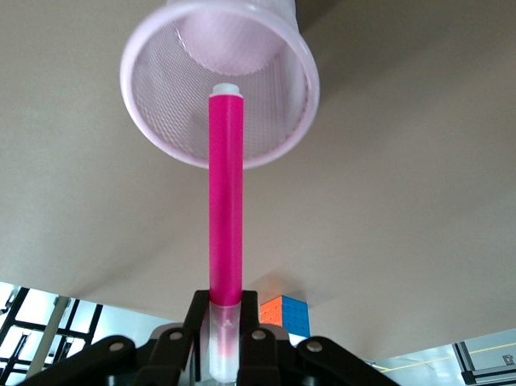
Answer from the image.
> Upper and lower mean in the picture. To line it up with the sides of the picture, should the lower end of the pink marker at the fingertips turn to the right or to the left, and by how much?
0 deg.
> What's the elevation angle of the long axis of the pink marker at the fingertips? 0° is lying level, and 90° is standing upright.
41 deg.
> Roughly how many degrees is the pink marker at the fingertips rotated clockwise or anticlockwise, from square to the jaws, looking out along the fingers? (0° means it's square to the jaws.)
Clockwise by 2 deg.
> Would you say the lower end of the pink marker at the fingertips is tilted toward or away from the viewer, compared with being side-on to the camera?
Away from the viewer.
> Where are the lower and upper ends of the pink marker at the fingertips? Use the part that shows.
(224,382) and (227,83)
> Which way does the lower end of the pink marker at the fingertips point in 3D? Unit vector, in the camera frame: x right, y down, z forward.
x=-0.02, y=0.99, z=0.17
